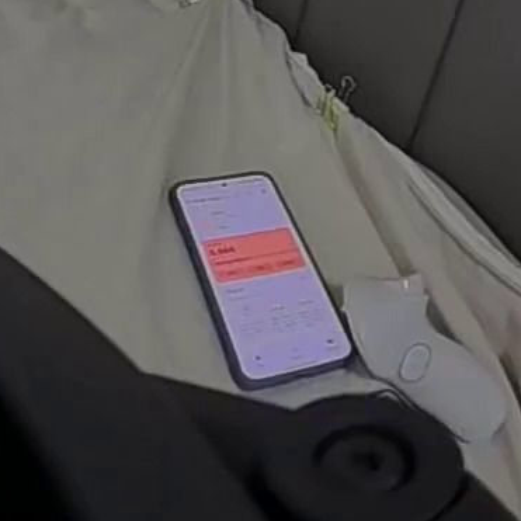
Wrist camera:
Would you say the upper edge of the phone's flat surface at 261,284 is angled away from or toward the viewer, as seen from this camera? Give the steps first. Normal (right, down, forward): x=0.29, y=-0.61, z=-0.73
Result: away from the viewer
